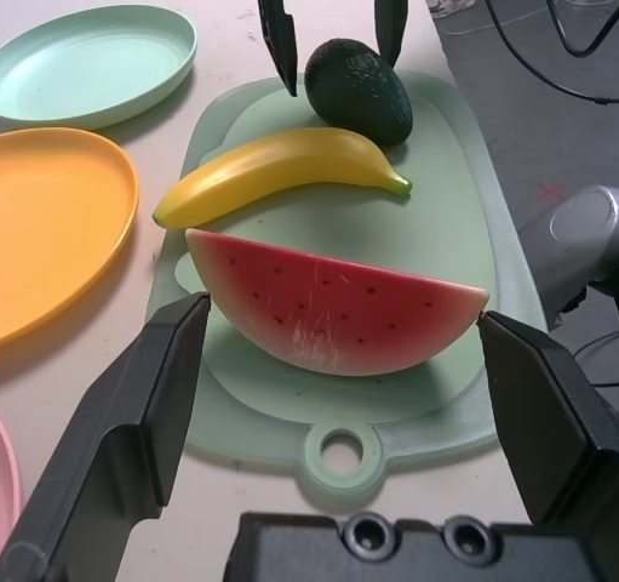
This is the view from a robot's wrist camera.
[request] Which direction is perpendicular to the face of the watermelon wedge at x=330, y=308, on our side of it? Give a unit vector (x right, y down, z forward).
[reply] [-0.26, 0.50, -0.83]
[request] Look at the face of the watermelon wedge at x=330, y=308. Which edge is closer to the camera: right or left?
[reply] the right edge
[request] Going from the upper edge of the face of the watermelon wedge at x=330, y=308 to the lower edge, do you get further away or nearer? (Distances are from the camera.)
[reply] further away
